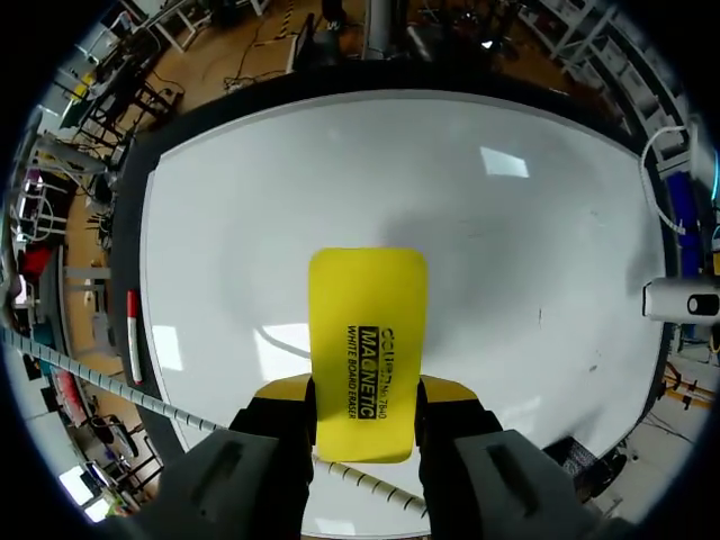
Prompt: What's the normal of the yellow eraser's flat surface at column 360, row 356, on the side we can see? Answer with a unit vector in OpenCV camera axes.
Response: [-0.03, -0.06, -1.00]

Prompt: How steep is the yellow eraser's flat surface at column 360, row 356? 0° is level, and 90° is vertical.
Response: 3 degrees.

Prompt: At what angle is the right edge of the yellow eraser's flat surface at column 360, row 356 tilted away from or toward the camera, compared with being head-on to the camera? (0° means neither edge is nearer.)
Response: Toward the camera by 2 degrees.

